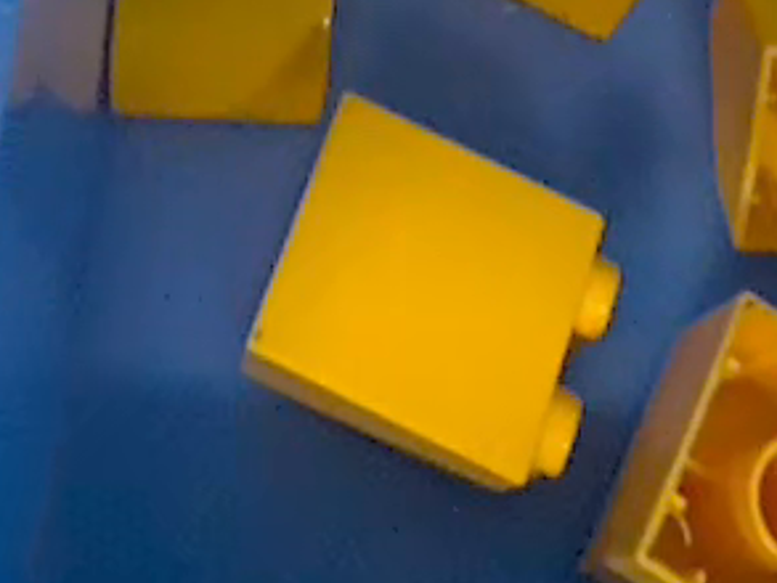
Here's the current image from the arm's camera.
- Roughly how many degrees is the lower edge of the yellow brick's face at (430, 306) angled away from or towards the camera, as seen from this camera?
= Towards by 6 degrees.
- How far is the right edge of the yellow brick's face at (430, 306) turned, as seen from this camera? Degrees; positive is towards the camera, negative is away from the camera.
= -7
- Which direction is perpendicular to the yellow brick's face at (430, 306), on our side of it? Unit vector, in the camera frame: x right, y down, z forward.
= [0.10, -0.11, -0.99]
